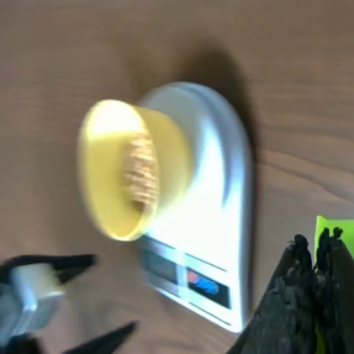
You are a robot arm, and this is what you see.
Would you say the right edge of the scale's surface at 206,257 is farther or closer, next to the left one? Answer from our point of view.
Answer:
closer
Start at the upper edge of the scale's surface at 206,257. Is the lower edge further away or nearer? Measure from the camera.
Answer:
further away
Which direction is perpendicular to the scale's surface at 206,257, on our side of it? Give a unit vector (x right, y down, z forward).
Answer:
x=-0.79, y=0.18, z=-0.59
